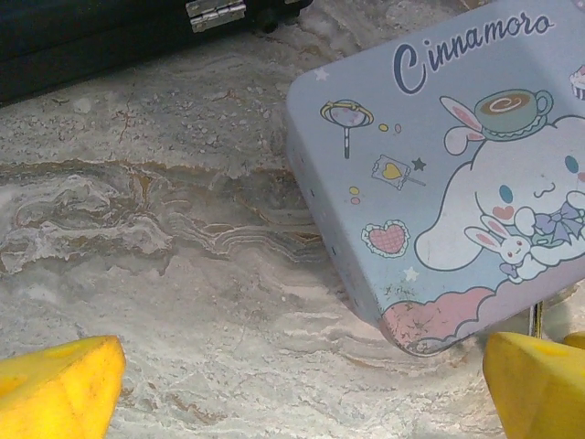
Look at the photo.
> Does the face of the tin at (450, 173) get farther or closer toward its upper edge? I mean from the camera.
Farther
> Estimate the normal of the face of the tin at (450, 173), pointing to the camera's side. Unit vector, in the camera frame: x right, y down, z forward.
[0.05, -0.13, -0.99]
